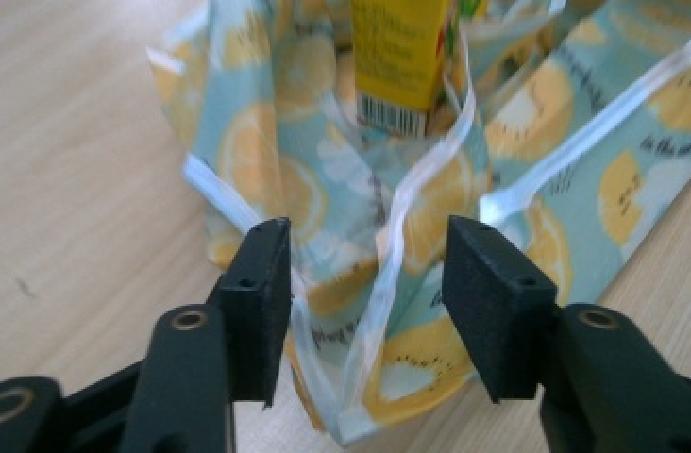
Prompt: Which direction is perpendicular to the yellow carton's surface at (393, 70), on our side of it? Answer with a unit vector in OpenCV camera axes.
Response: x=-0.50, y=0.76, z=-0.41

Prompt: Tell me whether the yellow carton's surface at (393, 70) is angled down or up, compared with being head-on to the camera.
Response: down

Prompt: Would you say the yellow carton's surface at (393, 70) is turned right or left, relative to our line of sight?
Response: left

